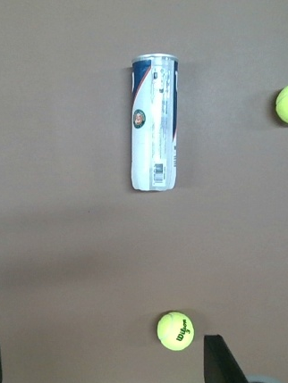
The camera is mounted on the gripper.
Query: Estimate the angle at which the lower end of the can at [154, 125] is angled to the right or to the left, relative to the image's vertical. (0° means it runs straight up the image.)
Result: 2° right
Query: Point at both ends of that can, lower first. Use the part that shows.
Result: [155, 190] and [151, 54]
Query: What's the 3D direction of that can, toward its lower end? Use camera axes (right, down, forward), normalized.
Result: [0.04, 0.99, 0.11]
